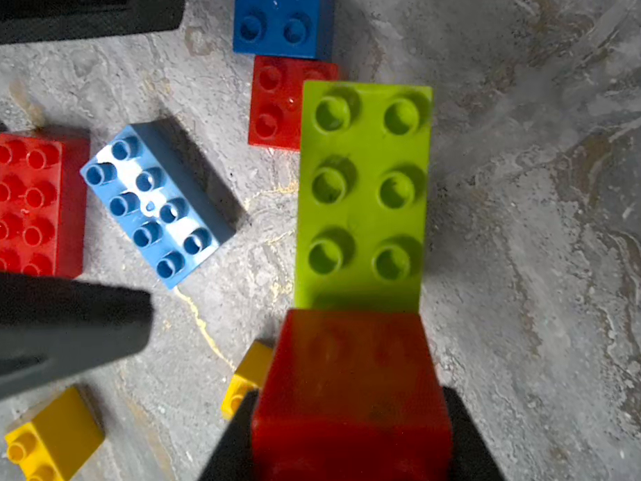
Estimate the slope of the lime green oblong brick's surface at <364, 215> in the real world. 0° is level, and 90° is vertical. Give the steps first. Normal (right, down, forward): (-0.12, 0.17, -0.98)
Up: (-0.17, 0.26, -0.95)
Result: 6°.
